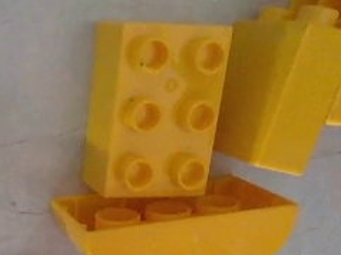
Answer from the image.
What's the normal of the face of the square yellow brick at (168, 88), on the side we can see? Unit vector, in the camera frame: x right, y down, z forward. (0.43, 0.17, -0.89)
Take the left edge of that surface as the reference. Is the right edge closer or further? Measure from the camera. Further.
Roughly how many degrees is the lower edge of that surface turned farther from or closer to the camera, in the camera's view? Farther by 7 deg.
